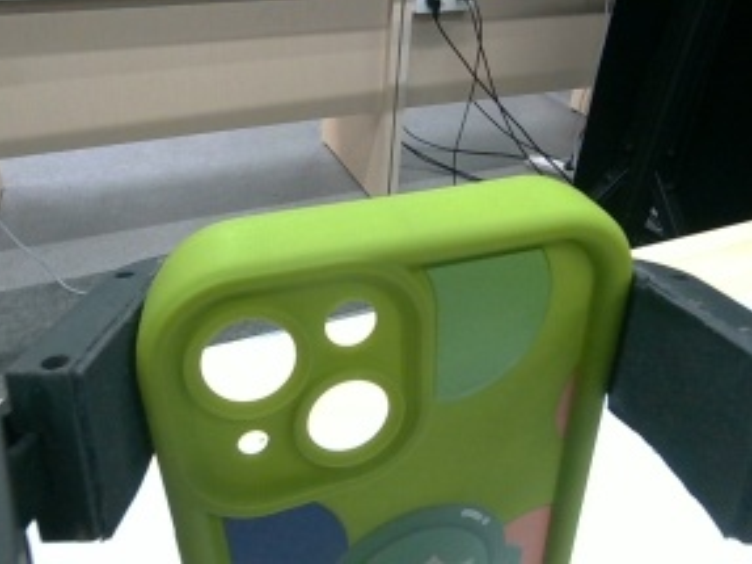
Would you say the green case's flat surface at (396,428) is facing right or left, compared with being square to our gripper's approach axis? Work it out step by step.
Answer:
Normal (right, down, forward): x=0.25, y=0.41, z=-0.88
Fingers: x=-0.05, y=-0.37, z=0.93
Result: Right.
